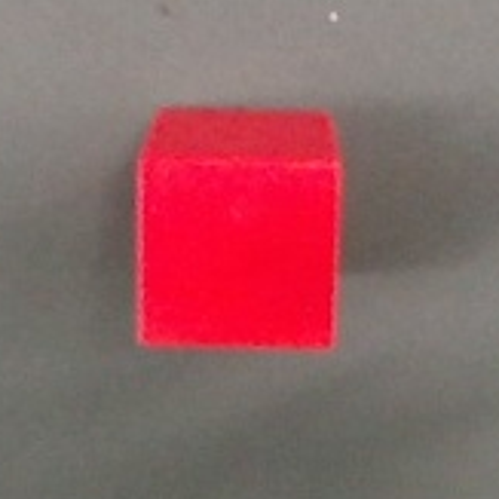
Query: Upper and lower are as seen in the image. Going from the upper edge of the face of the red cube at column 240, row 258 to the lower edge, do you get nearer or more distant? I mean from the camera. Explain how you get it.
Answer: Normal (right, down, forward): x=-0.02, y=0.32, z=-0.95
Result: More distant
